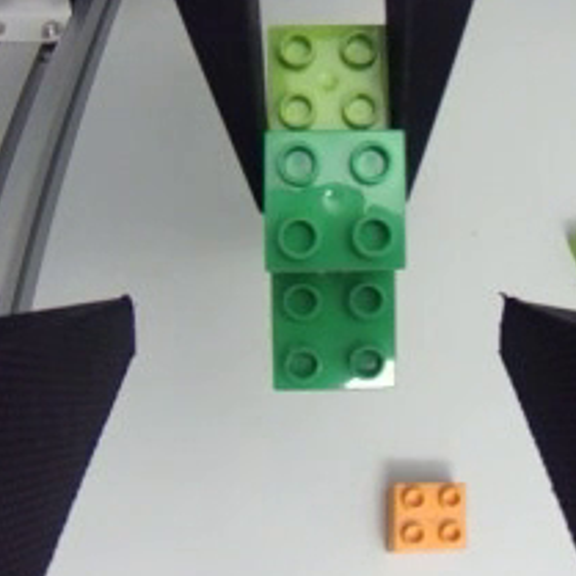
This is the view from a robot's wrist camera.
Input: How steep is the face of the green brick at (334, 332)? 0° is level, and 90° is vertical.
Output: 37 degrees
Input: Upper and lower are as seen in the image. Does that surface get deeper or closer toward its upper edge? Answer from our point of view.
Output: Closer
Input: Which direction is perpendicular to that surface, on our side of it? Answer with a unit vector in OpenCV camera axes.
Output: (-0.04, 0.21, -0.98)
